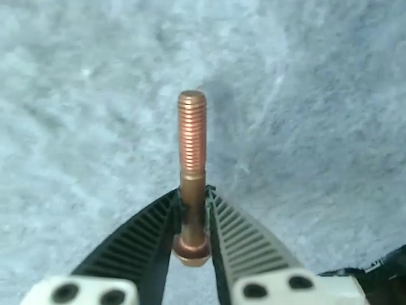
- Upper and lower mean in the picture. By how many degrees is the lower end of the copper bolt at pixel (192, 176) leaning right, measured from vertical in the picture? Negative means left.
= 1
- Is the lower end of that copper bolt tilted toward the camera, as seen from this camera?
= No
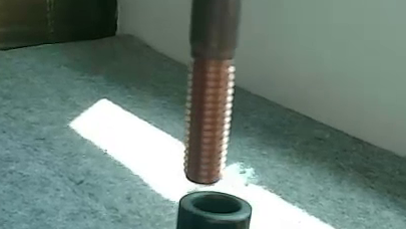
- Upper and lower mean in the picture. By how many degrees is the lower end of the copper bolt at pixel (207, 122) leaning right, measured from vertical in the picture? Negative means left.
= -3
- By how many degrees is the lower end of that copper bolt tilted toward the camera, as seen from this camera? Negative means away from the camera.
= -15
